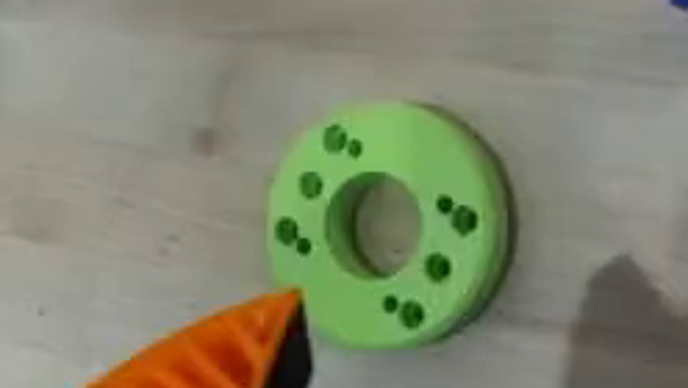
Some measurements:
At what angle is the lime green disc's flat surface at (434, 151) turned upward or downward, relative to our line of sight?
Up by 7 deg.
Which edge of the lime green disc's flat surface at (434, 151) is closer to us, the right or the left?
Right.
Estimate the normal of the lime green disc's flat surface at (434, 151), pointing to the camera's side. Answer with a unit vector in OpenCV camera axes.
x=-0.48, y=-0.07, z=-0.87
